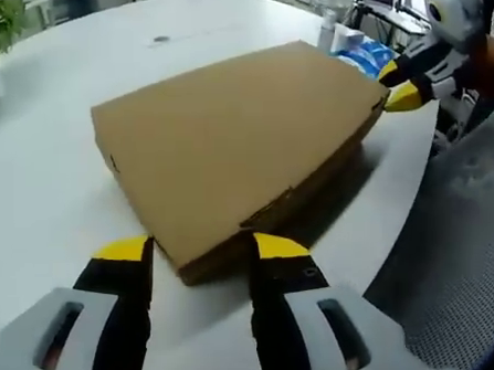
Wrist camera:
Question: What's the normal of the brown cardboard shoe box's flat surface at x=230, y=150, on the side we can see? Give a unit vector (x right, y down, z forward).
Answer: (0.16, -0.54, -0.83)

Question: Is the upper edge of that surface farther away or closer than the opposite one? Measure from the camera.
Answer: Farther away

